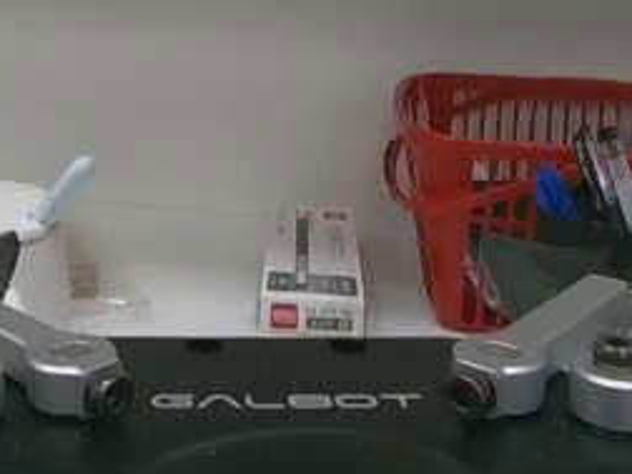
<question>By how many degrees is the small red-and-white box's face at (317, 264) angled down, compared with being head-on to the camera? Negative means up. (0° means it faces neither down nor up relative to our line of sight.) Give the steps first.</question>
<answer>Normal (right, down, forward): [0.06, -0.93, -0.36]
Result: -67</answer>
